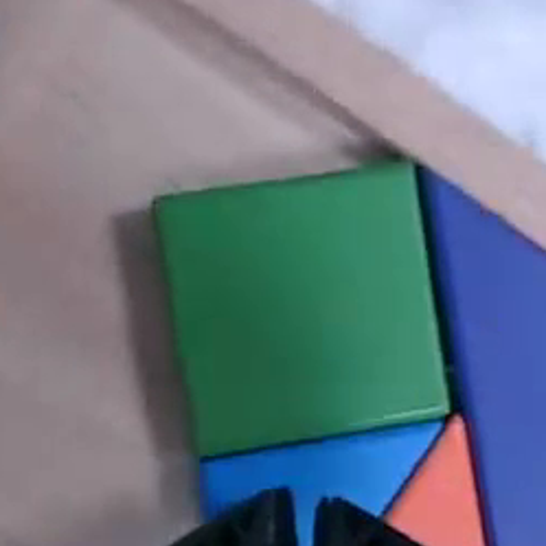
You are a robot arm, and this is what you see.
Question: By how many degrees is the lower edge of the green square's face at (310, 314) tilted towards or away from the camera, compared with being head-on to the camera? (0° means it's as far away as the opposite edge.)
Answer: Towards by 6 degrees

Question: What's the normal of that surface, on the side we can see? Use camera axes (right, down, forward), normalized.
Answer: x=-0.02, y=-0.14, z=-0.99

